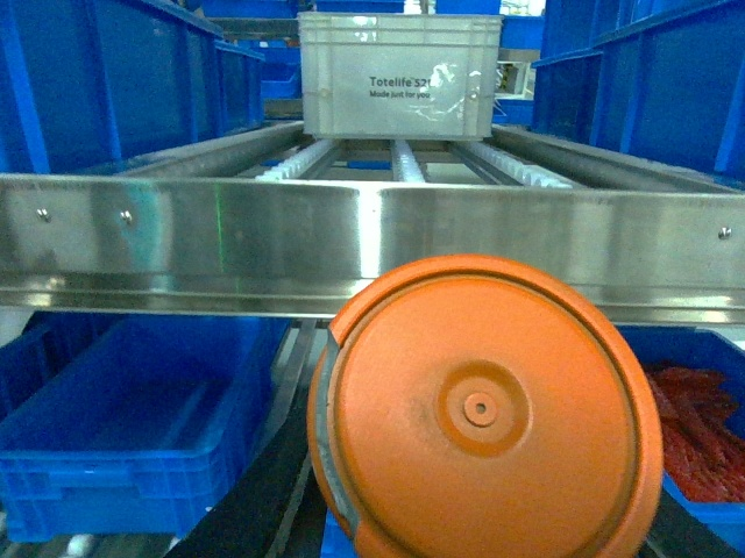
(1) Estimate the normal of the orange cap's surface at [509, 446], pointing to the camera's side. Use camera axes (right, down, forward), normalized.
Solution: x=-0.02, y=-0.14, z=-0.99
